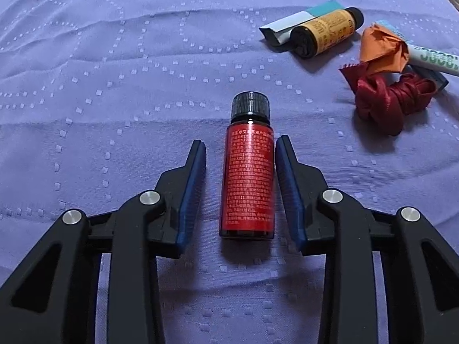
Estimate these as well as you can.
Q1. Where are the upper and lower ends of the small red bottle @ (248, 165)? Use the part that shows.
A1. (248, 91) and (247, 239)

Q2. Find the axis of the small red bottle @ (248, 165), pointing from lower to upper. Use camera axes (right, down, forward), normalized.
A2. x=0.04, y=-0.94, z=0.34

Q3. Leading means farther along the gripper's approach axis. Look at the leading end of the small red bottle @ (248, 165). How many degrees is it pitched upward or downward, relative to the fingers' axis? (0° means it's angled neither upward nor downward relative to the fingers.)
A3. up by 35 degrees

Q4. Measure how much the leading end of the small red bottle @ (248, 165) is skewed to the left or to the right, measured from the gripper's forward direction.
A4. right by 2 degrees

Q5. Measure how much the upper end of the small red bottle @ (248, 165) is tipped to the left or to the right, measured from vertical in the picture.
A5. right by 1 degree

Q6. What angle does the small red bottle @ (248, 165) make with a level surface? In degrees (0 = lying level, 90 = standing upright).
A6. 0 degrees

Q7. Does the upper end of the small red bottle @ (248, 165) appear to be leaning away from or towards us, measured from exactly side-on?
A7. away

